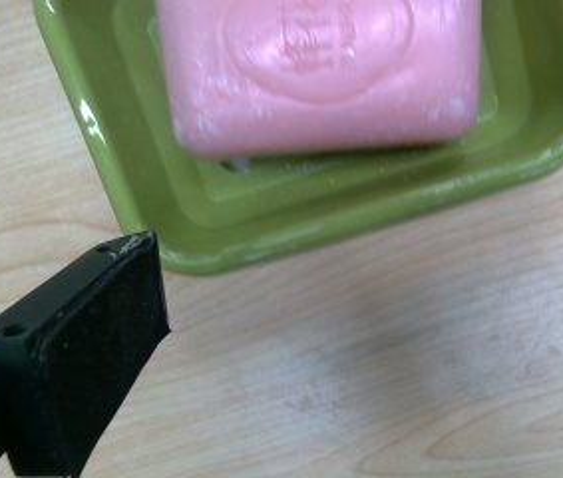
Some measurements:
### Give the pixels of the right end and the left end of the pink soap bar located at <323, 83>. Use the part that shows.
<479, 76> and <167, 91>

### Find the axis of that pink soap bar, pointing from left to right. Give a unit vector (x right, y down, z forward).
x=0.99, y=-0.03, z=-0.16

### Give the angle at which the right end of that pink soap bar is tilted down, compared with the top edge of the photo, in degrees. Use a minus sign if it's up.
-3

